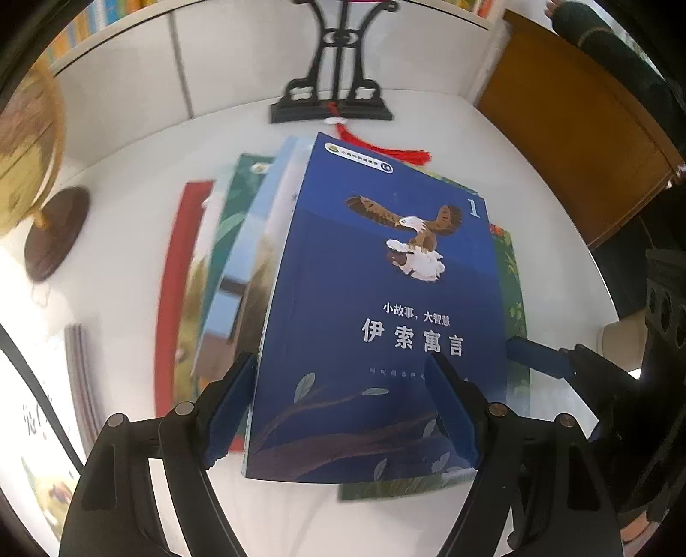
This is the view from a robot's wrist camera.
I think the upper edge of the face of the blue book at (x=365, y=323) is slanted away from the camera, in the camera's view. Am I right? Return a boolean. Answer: True
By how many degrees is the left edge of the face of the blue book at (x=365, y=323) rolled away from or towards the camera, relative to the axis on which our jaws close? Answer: Towards the camera by 17°.
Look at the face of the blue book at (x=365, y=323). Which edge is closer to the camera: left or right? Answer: The left edge.
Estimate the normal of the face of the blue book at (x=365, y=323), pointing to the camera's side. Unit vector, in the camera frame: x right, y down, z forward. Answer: x=0.32, y=-0.42, z=-0.85
